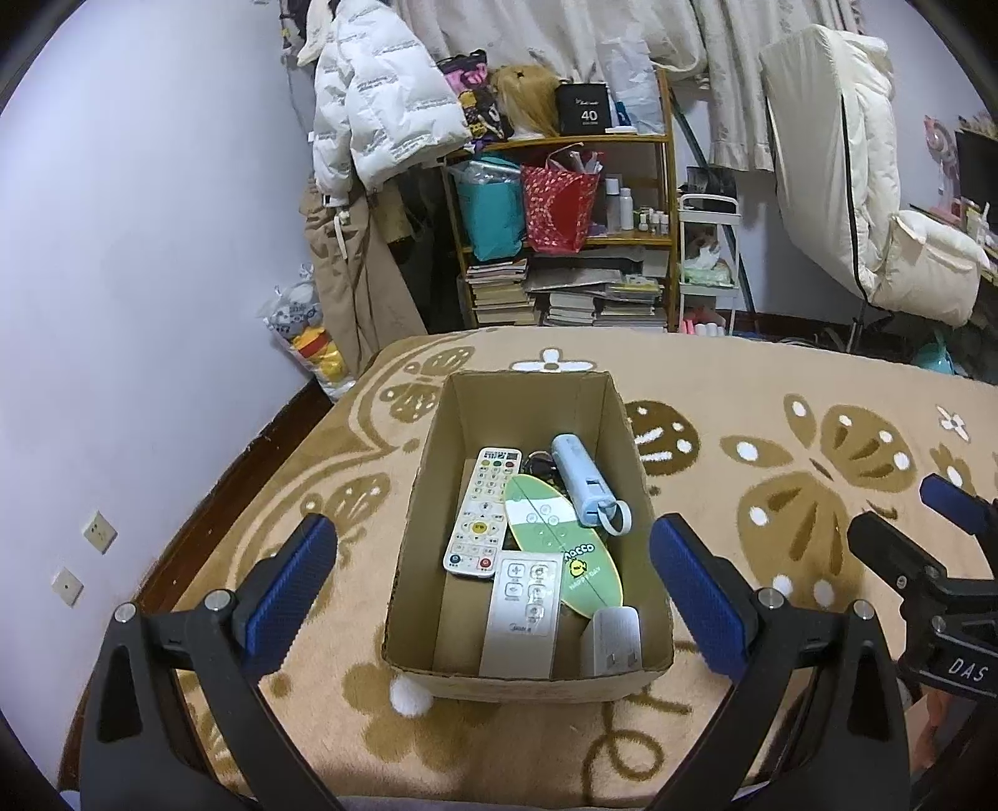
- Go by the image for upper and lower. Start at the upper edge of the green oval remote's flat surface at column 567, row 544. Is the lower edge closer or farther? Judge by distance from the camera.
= Closer
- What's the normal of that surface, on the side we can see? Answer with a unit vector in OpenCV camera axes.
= [-0.19, -0.65, -0.73]
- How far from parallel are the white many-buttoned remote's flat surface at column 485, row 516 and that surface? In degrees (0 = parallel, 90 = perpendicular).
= 16 degrees
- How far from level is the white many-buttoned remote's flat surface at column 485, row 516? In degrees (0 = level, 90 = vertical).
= 6 degrees
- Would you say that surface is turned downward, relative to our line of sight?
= No
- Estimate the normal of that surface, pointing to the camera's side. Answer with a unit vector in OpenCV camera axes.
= [-0.07, -0.84, -0.54]
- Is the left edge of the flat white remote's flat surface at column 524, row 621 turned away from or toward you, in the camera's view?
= Away
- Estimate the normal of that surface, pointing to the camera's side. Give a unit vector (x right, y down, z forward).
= [-0.22, -0.61, -0.76]
